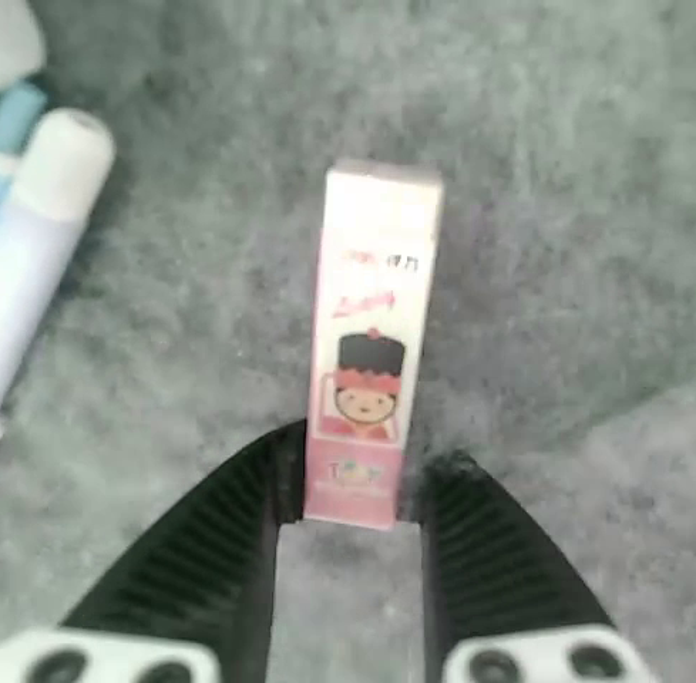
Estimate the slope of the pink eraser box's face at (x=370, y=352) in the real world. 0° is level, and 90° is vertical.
5 degrees.

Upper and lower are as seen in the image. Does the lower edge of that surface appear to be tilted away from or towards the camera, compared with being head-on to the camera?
Away from the camera.

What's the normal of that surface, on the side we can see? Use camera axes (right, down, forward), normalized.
(-0.13, 0.44, -0.89)

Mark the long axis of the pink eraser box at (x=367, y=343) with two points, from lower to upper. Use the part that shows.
(x=352, y=525) and (x=382, y=163)

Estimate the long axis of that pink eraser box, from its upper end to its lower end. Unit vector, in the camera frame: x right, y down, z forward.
(-0.06, 0.89, 0.45)

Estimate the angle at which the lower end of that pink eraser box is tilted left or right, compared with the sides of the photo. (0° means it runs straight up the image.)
Left by 5 degrees.

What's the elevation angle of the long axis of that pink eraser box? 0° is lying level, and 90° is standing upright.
2 degrees.

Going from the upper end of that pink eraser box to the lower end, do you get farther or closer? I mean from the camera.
Farther.

